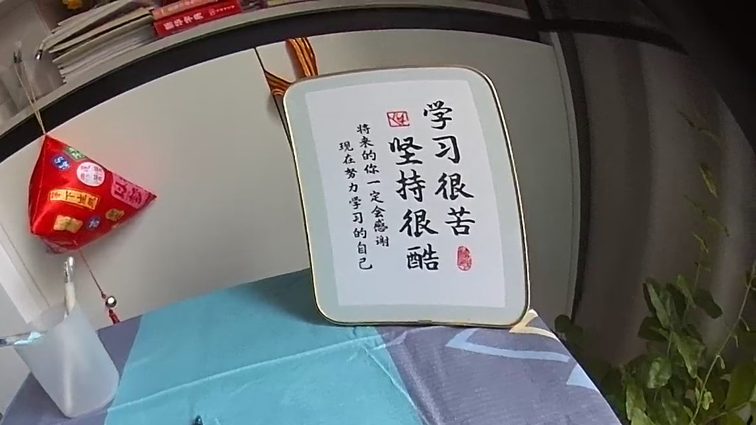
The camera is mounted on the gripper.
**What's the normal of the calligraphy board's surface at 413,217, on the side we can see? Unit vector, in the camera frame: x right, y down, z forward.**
x=-0.11, y=-0.14, z=-0.98

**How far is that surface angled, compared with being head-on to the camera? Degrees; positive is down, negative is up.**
-8

